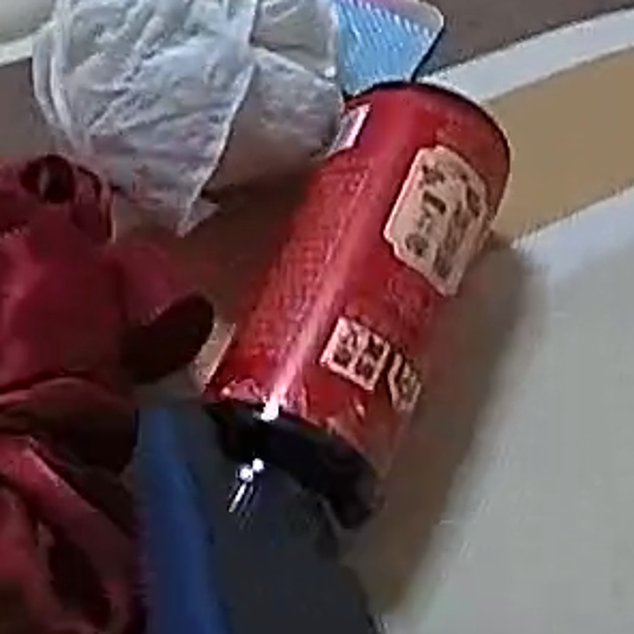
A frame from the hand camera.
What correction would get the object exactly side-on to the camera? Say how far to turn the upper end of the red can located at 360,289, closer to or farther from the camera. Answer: Turn it 33° closer to the camera
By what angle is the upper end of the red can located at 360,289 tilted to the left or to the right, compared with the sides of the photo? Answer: 25° right
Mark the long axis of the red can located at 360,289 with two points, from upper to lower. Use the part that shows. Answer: 451,89 and 263,485
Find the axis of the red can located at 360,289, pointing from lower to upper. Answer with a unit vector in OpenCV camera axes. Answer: [0.39, -0.78, 0.50]
